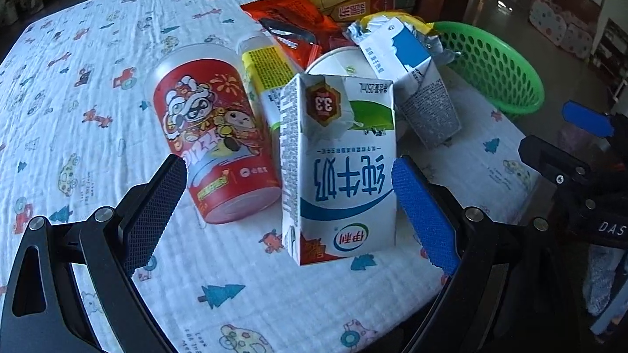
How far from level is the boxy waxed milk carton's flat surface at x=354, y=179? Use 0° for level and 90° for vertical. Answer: 35°.
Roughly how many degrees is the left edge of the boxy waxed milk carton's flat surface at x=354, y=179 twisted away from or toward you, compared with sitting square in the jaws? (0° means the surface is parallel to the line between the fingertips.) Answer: 11° toward.
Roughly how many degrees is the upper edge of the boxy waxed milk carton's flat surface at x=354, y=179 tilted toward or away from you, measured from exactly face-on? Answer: 2° toward.
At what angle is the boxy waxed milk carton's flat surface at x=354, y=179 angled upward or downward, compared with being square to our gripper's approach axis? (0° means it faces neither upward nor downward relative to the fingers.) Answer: 33° up.
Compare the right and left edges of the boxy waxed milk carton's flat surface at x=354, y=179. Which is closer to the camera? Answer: Left.
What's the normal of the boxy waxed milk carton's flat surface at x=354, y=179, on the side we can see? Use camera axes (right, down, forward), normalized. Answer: x=0.29, y=0.04, z=-0.96
